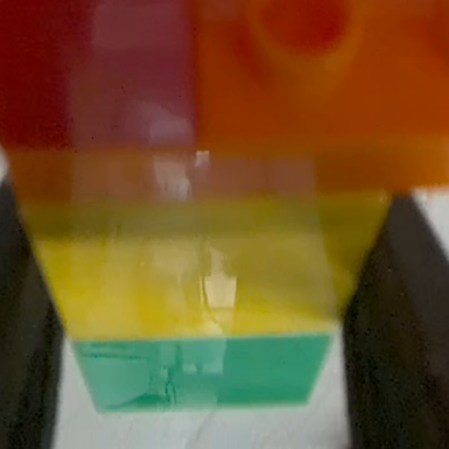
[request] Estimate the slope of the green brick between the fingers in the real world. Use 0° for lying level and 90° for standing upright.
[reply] 3°
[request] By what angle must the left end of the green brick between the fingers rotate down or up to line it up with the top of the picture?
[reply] turn it up by 2°
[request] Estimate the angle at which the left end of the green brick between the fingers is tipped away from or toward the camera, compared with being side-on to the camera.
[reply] away from the camera by 3°
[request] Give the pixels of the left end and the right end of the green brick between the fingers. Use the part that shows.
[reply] x=71, y=379 and x=333, y=369
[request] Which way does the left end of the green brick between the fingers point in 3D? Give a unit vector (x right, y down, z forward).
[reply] (-1.00, 0.04, 0.03)
